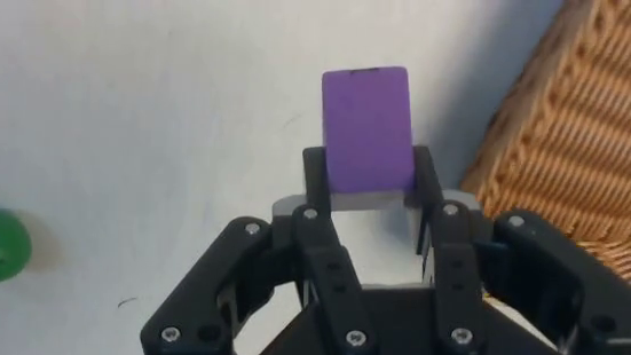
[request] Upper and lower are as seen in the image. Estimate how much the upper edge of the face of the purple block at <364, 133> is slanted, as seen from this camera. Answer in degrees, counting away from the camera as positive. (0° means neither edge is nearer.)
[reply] 13
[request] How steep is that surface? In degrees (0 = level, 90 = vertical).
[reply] 40 degrees
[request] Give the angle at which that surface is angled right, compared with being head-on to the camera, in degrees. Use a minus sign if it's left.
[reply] 4
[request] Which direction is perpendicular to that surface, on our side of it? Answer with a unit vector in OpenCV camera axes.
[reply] (0.00, -0.17, -0.99)
